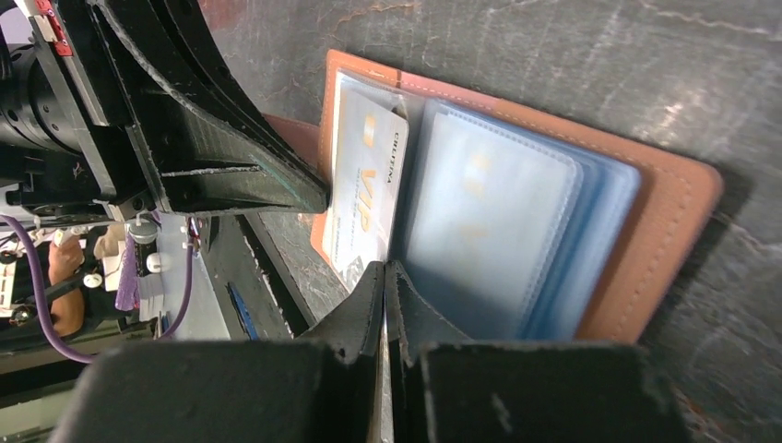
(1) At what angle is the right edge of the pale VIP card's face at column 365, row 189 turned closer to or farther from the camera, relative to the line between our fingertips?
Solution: 58° closer.
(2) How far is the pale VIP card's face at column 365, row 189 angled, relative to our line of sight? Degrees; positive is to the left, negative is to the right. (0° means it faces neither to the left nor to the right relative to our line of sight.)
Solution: 62
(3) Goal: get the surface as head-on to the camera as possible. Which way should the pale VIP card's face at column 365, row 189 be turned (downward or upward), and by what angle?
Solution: Turn it 5° up.
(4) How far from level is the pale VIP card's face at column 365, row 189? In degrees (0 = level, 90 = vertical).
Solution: 6°.
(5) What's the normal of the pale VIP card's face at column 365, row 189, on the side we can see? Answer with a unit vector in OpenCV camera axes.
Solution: [-0.85, 0.08, -0.52]
